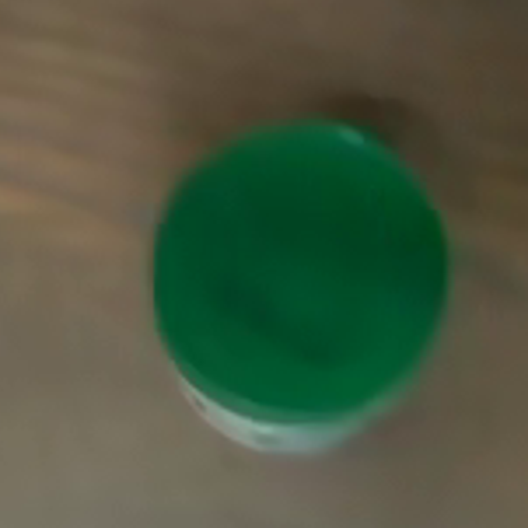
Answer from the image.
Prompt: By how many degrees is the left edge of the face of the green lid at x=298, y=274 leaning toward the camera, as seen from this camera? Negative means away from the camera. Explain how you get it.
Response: Normal (right, down, forward): x=0.05, y=-0.15, z=-0.99
Result: 5

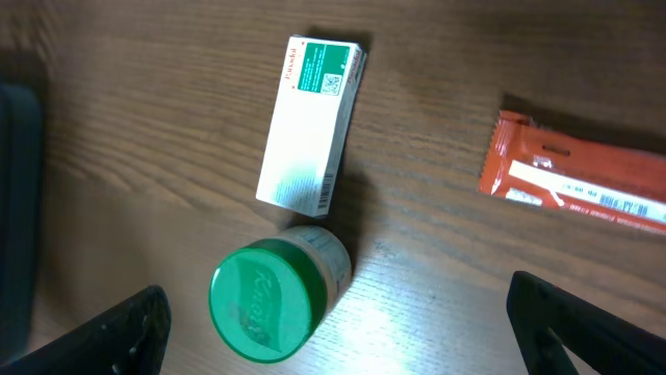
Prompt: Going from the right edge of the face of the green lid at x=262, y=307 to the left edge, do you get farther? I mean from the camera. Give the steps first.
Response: Normal (right, down, forward): x=-0.31, y=0.04, z=-0.95
Result: yes

